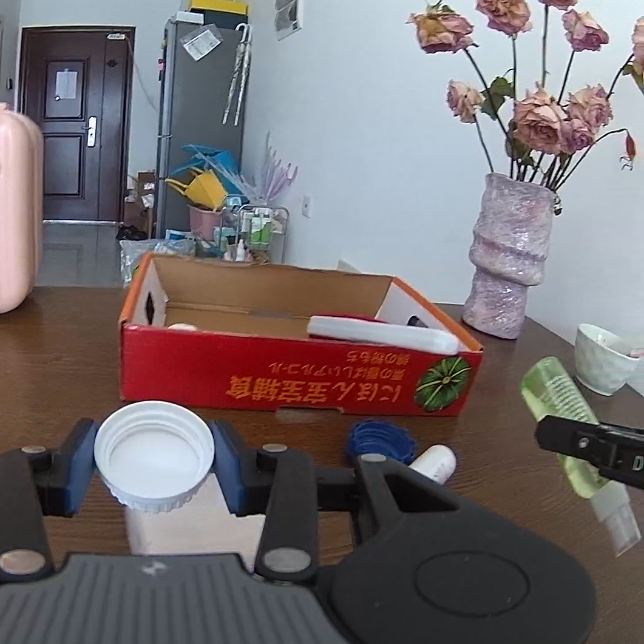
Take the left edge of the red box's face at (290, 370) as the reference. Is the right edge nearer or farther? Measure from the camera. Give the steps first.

Normal (right, down, forward): (0.25, 0.44, -0.86)
Result: Farther

